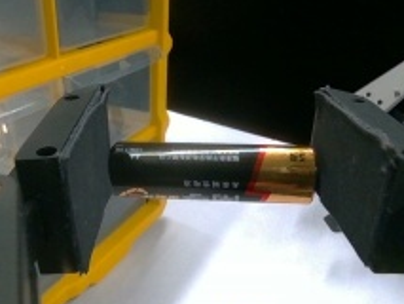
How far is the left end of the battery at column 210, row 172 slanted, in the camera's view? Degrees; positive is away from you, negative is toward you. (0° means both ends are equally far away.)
1
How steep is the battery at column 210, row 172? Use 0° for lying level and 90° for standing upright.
4 degrees.
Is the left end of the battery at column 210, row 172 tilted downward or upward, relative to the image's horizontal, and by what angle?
Up by 2 degrees.
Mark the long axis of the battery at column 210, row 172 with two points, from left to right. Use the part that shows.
column 110, row 168 and column 314, row 175
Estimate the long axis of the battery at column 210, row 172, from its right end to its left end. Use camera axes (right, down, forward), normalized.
(-1.00, -0.03, 0.05)
